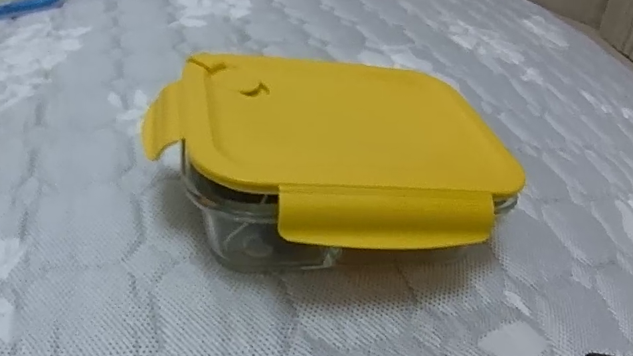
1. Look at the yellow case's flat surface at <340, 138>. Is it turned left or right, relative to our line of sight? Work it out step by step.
Normal (right, down, forward): x=0.18, y=-0.80, z=-0.57
Result: Right.
